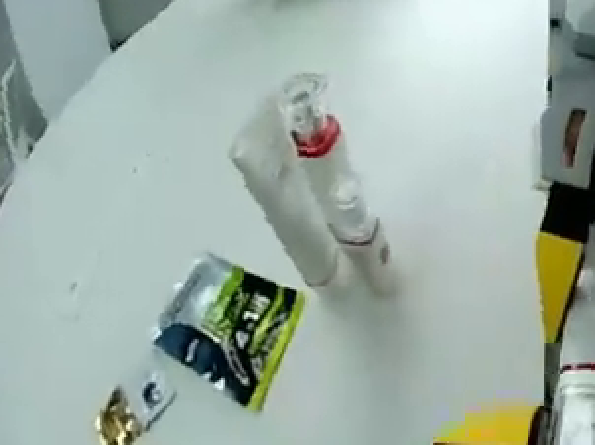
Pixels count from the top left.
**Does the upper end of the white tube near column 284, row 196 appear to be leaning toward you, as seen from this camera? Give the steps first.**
Ends: upper column 247, row 107; lower column 330, row 281
Axis, lower to upper (right, down, forward): (-0.36, -0.66, -0.66)
Result: Yep.

